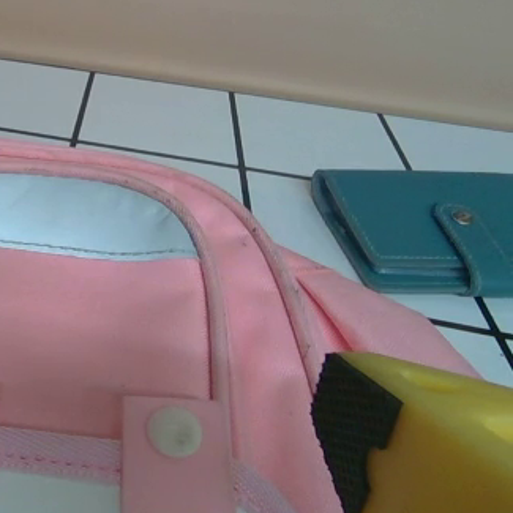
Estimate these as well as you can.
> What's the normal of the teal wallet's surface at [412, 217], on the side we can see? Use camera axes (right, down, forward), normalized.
x=0.26, y=-0.70, z=-0.66
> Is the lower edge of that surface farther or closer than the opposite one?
Closer
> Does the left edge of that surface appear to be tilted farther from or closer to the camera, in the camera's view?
Closer
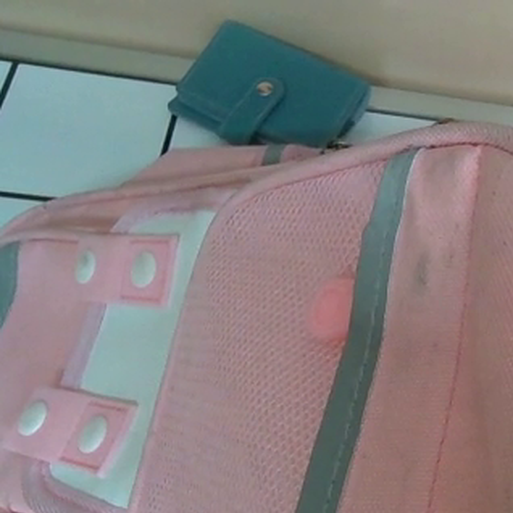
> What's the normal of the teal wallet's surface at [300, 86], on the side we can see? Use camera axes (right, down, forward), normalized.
x=-0.19, y=-0.43, z=-0.88
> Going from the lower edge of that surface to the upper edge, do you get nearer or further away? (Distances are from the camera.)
Further away
